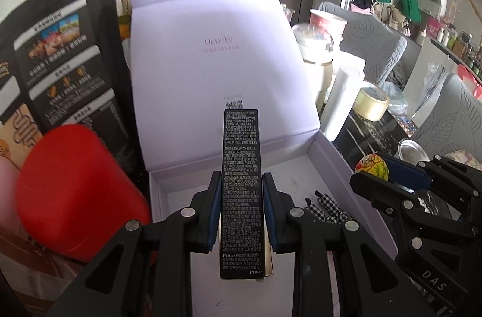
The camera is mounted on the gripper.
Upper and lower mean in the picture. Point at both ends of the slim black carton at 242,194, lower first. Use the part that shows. 242,279 and 241,108
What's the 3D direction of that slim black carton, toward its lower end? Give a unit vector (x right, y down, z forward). [0.00, 0.92, -0.39]
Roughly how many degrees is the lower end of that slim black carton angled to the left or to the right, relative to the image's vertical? 0 deg.
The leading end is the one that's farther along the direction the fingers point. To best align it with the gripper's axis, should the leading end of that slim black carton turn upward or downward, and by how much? Turn it downward by 43 deg.
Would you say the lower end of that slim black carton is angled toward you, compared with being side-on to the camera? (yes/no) Yes.
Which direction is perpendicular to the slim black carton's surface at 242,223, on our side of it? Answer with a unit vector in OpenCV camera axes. [0.05, -0.37, -0.93]
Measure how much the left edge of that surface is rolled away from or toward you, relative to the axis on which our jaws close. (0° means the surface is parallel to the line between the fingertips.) Toward me by 2 deg.
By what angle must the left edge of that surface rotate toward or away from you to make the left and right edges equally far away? Turn it away from me by 3 deg.
